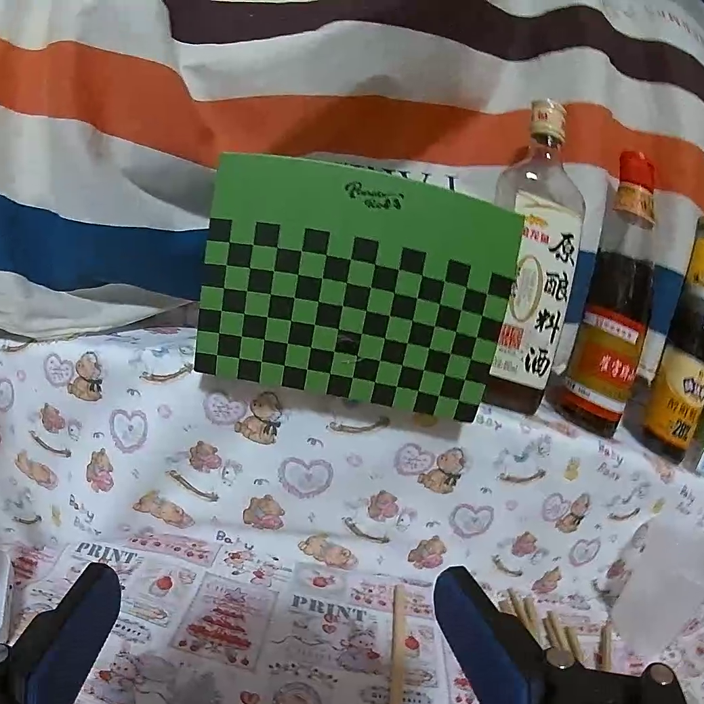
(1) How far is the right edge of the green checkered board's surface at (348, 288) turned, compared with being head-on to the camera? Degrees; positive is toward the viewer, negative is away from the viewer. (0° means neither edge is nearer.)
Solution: -3
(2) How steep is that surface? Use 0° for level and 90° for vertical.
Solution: 86 degrees.
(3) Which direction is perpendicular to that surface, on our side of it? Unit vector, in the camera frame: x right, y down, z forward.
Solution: x=0.05, y=0.24, z=-0.97
